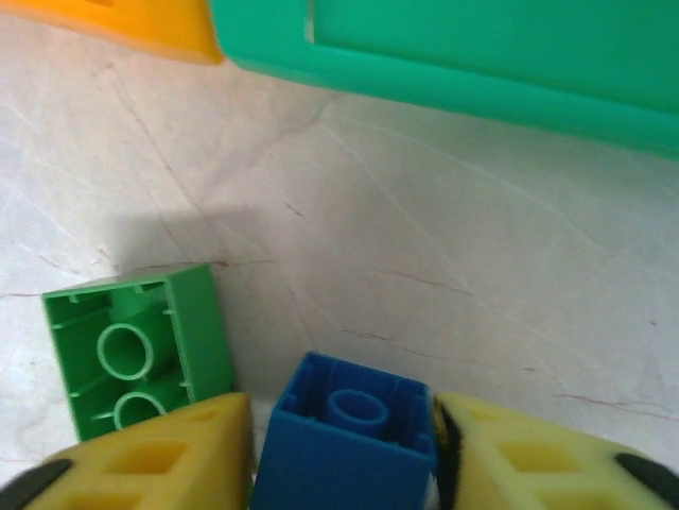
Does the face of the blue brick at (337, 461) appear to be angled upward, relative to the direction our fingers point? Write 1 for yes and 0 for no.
1

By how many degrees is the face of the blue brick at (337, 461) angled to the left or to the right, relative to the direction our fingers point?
To the left by 7 degrees

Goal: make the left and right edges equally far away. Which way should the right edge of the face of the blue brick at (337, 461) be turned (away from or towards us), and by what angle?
Turn it away from us by 7 degrees

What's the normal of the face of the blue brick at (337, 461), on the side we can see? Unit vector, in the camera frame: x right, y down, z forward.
[-0.11, -0.01, -0.99]

